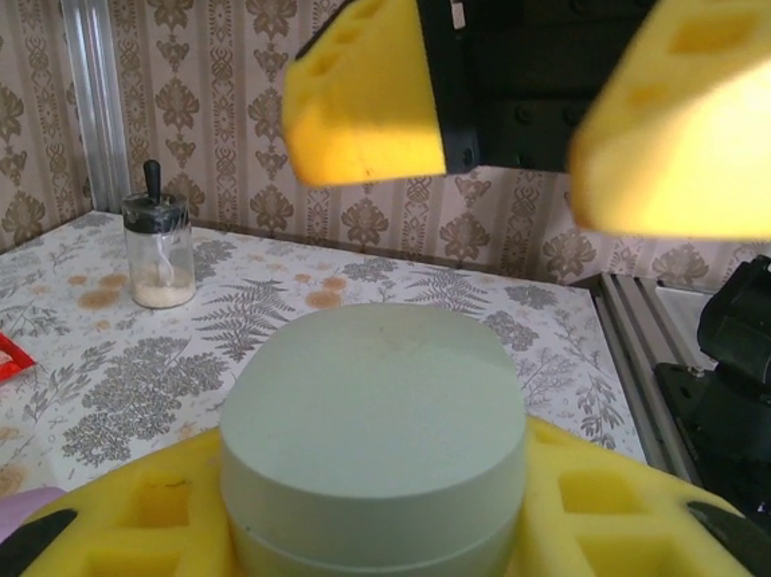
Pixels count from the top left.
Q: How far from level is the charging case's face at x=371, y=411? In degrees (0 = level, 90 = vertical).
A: 4°
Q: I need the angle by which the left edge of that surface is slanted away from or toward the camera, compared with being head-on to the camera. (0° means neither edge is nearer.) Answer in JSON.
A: {"direction": "toward", "degrees": 1}
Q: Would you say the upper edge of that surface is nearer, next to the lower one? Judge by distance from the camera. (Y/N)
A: N
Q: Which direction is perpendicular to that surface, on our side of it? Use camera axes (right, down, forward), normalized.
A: (0.03, -0.89, -0.45)
